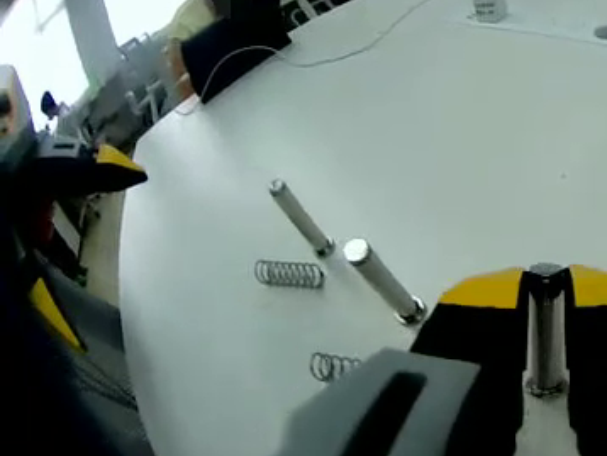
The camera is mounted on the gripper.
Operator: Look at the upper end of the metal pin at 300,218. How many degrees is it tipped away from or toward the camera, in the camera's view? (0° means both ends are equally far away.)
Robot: 36 degrees toward
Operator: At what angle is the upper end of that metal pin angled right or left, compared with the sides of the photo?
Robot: 39 degrees left
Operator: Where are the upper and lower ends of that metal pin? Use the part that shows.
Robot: 272,181 and 330,252
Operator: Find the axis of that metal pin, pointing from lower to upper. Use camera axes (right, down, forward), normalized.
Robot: [-0.54, -0.60, -0.59]
